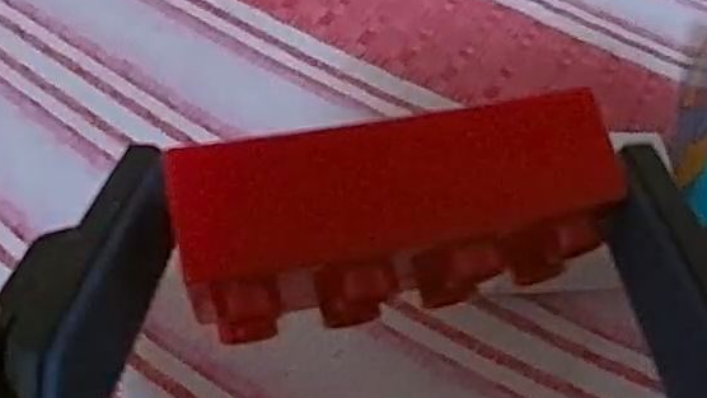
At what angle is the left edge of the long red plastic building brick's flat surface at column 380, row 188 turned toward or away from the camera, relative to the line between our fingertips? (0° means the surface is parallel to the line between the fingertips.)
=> 6° toward
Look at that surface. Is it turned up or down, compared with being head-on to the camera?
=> up
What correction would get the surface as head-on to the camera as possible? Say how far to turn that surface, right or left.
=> turn it 7° left
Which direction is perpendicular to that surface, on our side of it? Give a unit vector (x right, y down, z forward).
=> x=0.07, y=-0.39, z=-0.92
